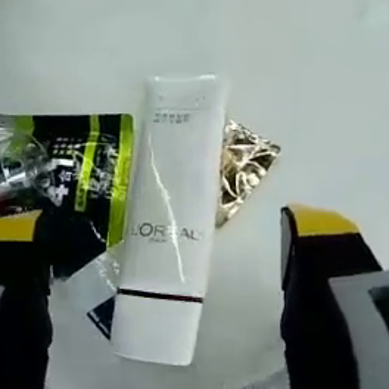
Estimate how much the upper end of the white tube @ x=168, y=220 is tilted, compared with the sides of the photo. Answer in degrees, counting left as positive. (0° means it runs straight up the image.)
-6
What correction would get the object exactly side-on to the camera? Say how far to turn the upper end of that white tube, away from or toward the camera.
Turn it toward the camera by 27°.
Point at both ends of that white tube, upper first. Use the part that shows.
x=181, y=73 and x=152, y=362
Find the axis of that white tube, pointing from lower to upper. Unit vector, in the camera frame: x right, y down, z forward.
[0.04, -0.89, 0.45]
